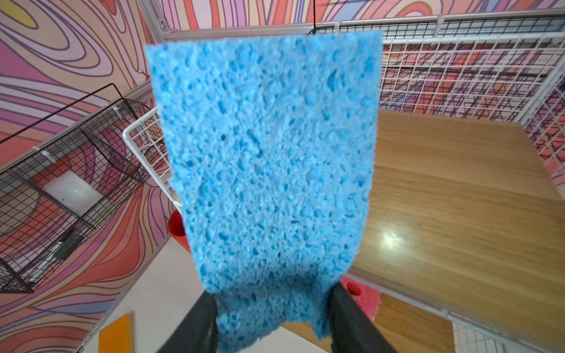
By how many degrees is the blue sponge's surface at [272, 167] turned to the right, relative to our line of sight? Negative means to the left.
6

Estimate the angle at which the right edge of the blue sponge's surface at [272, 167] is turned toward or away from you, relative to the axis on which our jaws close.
5° away from me.

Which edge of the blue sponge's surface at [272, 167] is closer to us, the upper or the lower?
The upper edge.

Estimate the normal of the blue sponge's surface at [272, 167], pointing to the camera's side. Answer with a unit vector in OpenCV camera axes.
x=0.14, y=0.33, z=-0.93

